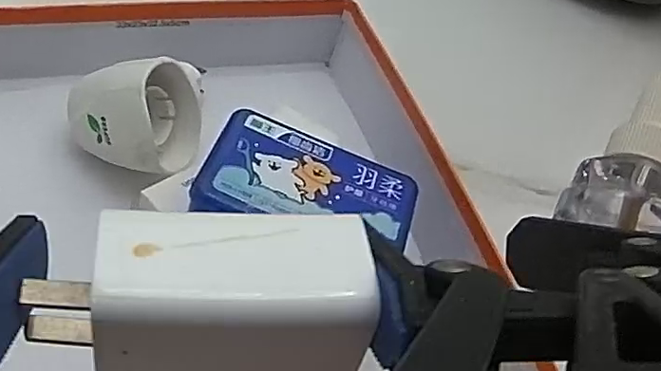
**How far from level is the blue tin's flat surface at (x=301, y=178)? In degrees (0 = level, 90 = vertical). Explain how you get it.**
Normal (right, down, forward): x=0.30, y=-0.62, z=-0.73
Up: x=0.28, y=-0.61, z=-0.74
Result: 1°

